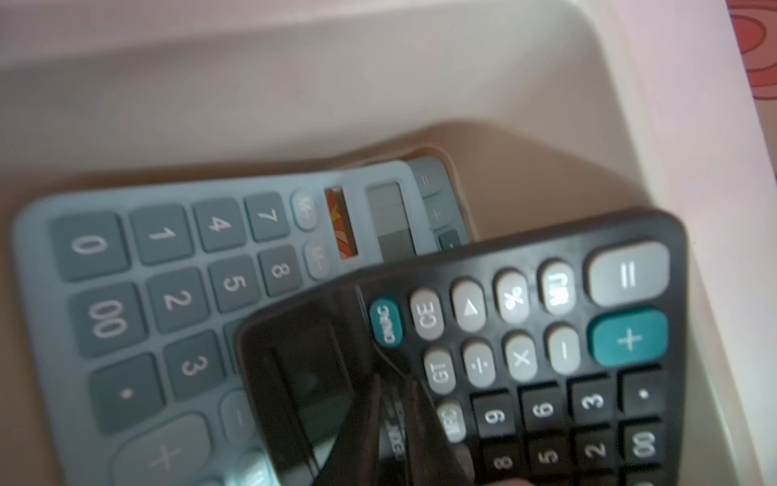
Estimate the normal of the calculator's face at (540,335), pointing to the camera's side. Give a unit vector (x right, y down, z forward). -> x=-0.05, y=0.19, z=-0.98
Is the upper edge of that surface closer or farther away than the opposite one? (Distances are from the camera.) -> Closer.
